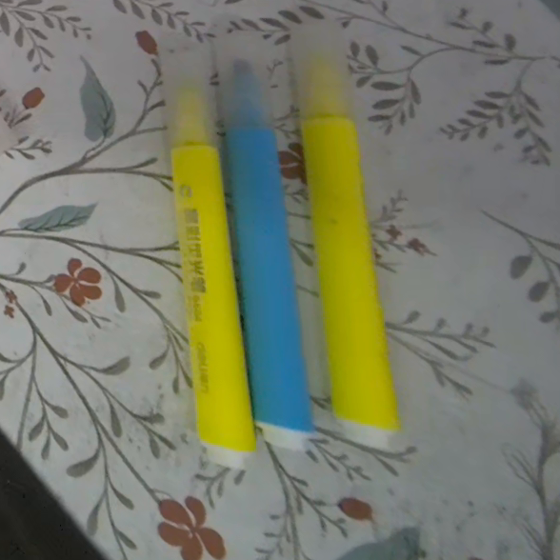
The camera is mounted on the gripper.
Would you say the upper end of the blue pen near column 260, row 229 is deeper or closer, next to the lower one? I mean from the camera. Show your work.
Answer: Ends: upper column 240, row 37; lower column 282, row 448
Axis, lower to upper (right, down, forward): x=0.01, y=-1.00, z=0.09
Result: Deeper
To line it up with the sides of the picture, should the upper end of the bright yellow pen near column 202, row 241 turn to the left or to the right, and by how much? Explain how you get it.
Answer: Ends: upper column 180, row 48; lower column 229, row 466
Result: Turn it 7° right
